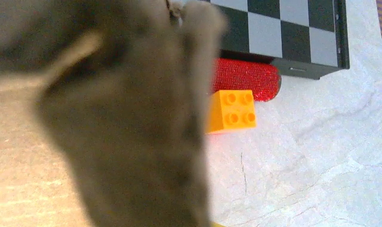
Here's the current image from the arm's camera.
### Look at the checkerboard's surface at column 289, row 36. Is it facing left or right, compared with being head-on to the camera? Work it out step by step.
Normal (right, down, forward): [0.38, -0.17, -0.91]
Result: Right

